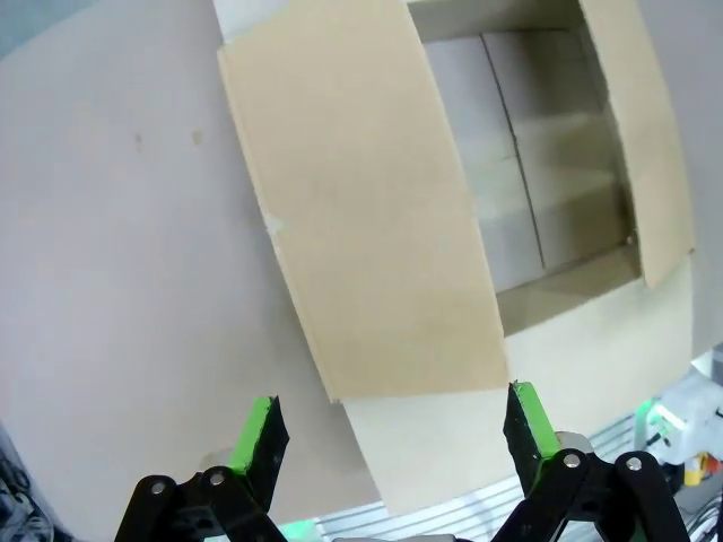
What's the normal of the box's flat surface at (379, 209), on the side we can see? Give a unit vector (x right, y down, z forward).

(-0.41, 0.29, -0.86)

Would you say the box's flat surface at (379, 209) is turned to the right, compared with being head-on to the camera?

No.

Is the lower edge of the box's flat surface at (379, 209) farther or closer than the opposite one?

Farther.

